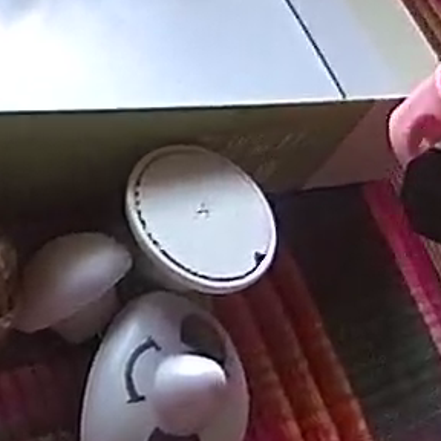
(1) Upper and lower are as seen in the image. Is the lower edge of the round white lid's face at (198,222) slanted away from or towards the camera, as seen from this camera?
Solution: towards the camera
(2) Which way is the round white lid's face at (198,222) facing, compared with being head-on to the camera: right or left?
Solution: right
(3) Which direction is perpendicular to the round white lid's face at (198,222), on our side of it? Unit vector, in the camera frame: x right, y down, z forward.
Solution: (0.47, -0.55, -0.69)
